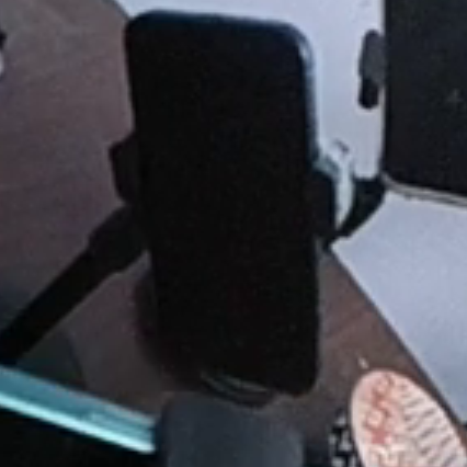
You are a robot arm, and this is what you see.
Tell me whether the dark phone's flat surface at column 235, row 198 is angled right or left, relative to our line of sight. Left
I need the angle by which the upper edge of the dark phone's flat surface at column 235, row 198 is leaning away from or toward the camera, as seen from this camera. 27 degrees toward
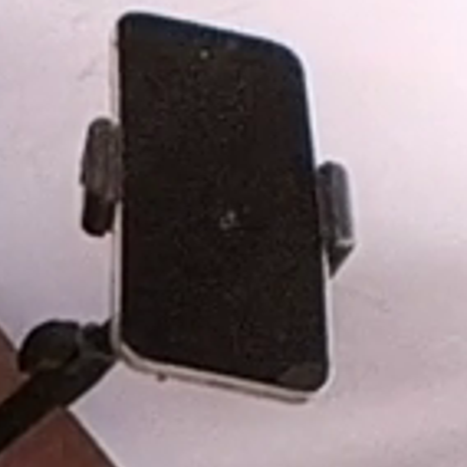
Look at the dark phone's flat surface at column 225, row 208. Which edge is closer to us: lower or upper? Lower
